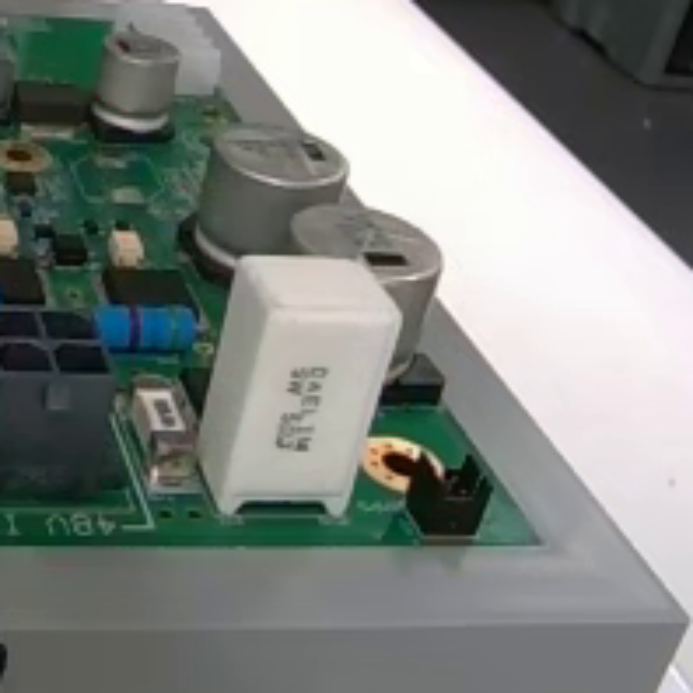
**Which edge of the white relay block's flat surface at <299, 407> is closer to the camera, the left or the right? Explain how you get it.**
Normal (right, down, forward): [0.29, 0.54, -0.79]
Result: Left.

